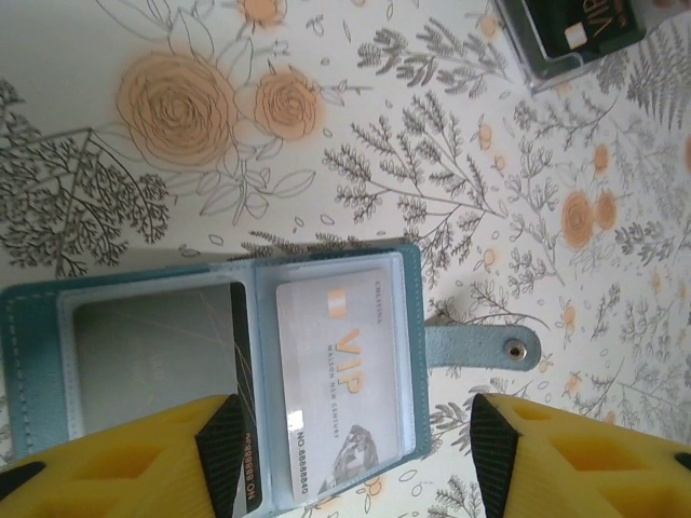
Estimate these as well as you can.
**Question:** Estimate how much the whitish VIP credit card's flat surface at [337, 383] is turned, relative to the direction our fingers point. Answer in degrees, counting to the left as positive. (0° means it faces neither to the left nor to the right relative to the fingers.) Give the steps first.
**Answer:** Normal (right, down, forward): (0.57, 0.02, -0.82)
Fingers: (0.01, -0.43, 0.90)
Result: -38

